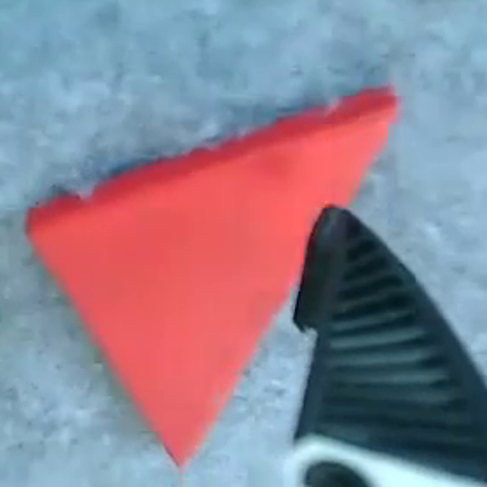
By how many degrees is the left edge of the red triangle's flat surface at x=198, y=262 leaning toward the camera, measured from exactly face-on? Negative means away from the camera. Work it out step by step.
Normal (right, down, forward): (0.16, 0.54, -0.83)
Result: 8

